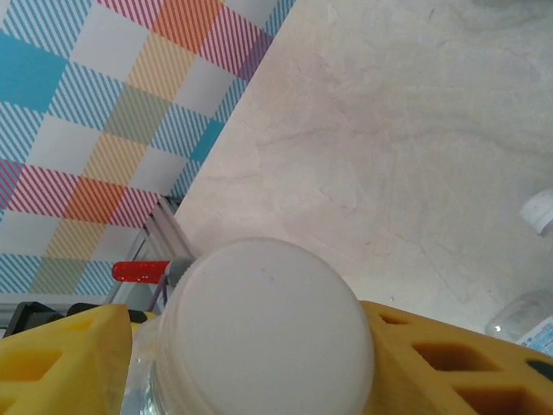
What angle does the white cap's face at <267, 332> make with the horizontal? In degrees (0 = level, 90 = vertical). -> 55°
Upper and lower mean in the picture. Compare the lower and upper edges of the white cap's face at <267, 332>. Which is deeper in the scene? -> upper
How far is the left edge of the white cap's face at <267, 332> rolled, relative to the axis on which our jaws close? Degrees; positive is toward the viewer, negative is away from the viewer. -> 4
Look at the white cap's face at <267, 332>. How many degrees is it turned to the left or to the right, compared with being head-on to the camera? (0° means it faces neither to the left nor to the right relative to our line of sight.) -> right by 8°
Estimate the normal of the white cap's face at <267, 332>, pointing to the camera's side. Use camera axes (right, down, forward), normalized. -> x=0.13, y=-0.65, z=-0.75
